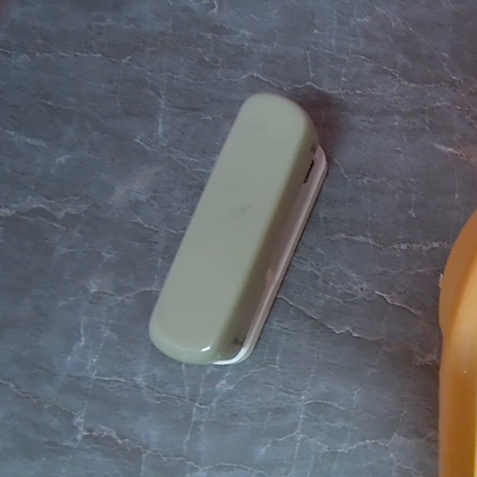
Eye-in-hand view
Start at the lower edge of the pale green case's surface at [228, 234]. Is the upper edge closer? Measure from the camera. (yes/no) No
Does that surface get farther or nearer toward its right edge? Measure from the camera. Nearer
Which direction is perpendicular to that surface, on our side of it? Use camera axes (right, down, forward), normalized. x=-0.34, y=-0.23, z=-0.91
